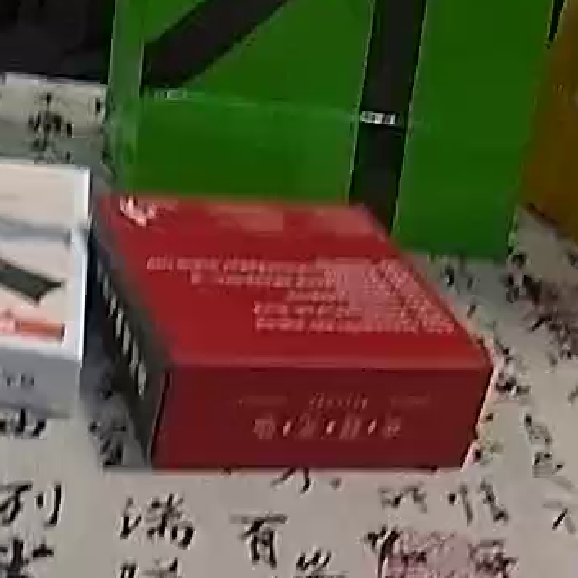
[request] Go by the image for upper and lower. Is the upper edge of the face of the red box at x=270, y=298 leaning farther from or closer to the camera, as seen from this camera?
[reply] farther from the camera
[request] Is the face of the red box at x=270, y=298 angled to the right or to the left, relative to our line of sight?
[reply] to the right
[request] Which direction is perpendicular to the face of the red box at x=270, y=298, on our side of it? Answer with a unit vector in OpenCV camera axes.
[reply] x=0.21, y=-0.87, z=-0.44
